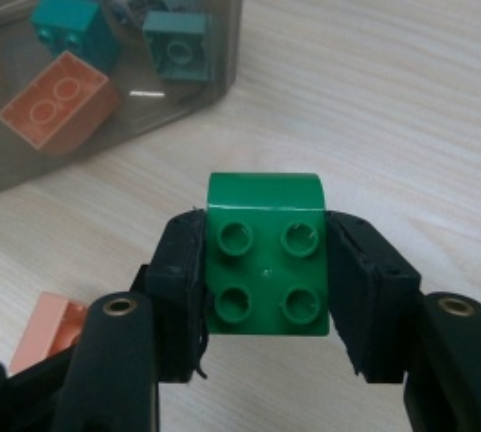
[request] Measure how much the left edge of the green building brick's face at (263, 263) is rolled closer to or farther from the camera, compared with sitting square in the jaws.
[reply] Farther by 3 degrees.
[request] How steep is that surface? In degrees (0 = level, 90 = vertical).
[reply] 20 degrees.
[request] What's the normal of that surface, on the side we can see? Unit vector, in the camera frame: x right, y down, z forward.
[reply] x=-0.03, y=0.01, z=-1.00
